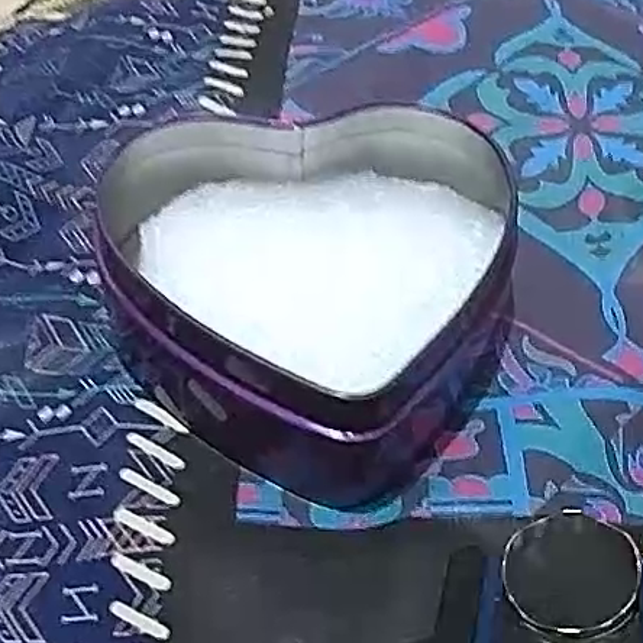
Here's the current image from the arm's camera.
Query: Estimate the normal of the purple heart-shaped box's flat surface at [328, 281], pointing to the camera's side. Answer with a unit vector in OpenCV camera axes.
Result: [-0.09, -0.72, -0.69]
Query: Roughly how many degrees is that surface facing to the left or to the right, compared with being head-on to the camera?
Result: Left by 7 deg
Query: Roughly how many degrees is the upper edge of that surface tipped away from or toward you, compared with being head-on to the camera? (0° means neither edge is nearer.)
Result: Away by 48 deg
